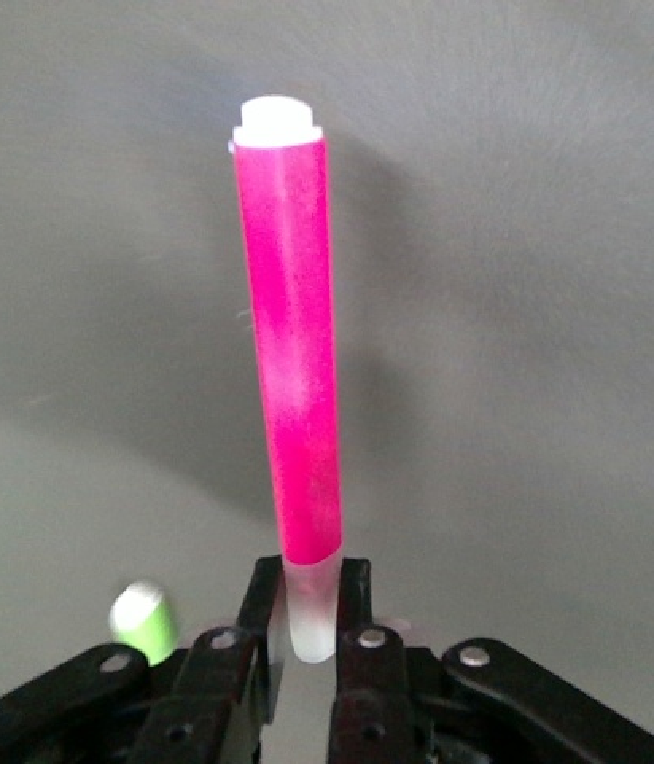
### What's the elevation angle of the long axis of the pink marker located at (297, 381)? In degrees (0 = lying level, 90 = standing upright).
1 degree

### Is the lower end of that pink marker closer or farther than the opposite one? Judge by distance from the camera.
farther

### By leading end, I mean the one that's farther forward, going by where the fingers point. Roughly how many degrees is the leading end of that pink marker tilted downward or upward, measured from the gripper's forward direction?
63 degrees down

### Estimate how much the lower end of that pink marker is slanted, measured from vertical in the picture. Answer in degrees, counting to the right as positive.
4

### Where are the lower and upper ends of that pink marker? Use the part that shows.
(316, 661) and (278, 95)

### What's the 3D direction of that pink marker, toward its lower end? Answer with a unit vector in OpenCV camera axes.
(0.03, 0.86, 0.52)

